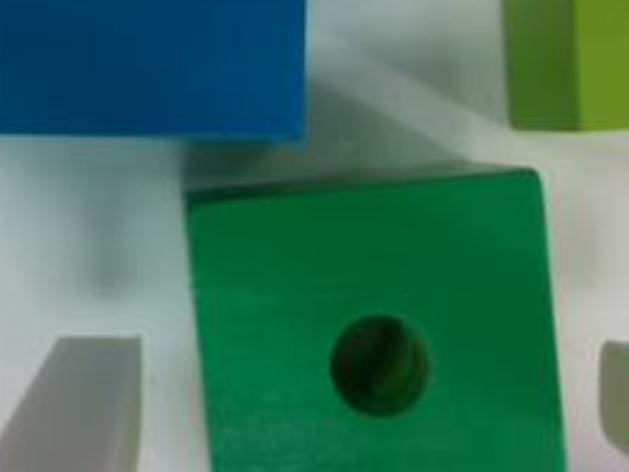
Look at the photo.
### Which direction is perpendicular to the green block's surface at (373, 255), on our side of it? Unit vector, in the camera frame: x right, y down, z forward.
x=0.16, y=0.15, z=-0.98

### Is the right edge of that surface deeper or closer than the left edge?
Deeper

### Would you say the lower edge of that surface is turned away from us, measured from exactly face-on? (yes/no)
Yes

